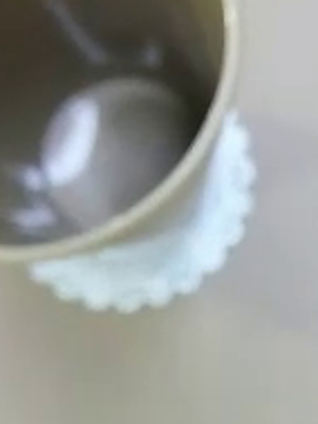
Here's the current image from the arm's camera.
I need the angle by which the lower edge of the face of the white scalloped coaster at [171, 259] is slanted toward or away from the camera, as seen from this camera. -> toward by 1°
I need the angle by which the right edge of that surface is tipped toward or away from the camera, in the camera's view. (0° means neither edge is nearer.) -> toward by 3°
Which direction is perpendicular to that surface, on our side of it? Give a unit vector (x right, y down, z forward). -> x=-0.08, y=-0.08, z=-0.99
